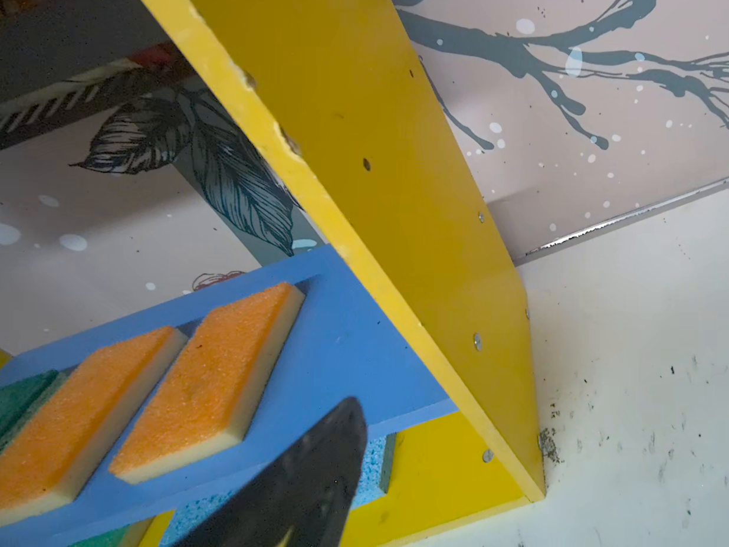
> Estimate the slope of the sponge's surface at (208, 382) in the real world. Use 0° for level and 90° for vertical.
2°.
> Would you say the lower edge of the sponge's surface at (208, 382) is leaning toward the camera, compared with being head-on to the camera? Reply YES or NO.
YES
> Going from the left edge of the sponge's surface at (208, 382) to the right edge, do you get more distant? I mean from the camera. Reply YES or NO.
NO
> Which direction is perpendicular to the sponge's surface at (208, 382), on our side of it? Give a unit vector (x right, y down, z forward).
x=-0.53, y=-0.67, z=-0.53
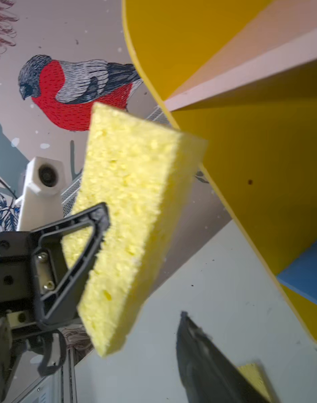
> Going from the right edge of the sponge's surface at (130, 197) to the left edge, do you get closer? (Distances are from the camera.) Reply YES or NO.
NO
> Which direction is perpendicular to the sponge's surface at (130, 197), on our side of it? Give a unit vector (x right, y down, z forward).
x=-0.70, y=0.01, z=-0.71
